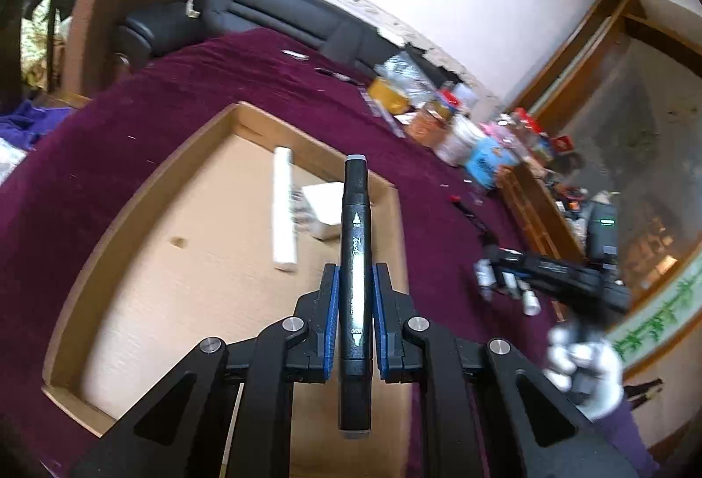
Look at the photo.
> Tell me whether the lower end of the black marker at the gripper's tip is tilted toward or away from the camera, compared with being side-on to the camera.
toward the camera
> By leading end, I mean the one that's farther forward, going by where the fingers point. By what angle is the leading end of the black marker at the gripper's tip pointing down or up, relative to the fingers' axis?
up by 44°
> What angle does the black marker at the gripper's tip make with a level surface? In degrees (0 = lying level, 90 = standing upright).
13°
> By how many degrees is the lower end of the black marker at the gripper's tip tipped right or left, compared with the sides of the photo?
0°
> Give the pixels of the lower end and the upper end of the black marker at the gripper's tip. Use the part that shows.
(354,433) and (356,154)
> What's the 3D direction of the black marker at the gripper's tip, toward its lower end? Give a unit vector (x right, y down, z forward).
[-0.01, 0.92, -0.40]
